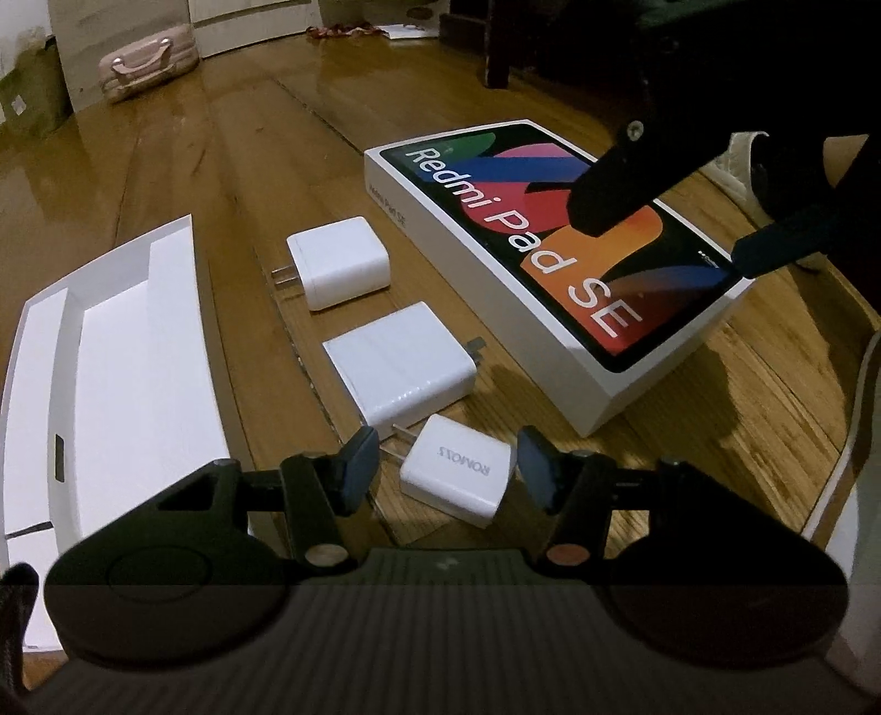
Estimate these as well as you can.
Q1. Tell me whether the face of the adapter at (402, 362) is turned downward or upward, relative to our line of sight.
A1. up

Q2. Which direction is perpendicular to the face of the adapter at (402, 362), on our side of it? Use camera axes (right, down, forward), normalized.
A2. x=0.06, y=-0.58, z=-0.82

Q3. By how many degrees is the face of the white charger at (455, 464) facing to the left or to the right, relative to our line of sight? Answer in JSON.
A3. {"direction": "right", "degrees": 4}

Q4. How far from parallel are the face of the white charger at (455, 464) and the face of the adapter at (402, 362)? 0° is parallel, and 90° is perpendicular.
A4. 2°

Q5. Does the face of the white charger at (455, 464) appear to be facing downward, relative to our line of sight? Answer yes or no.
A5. no

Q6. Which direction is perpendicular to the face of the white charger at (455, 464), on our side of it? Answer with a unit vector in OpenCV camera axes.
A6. x=0.04, y=-0.59, z=-0.81

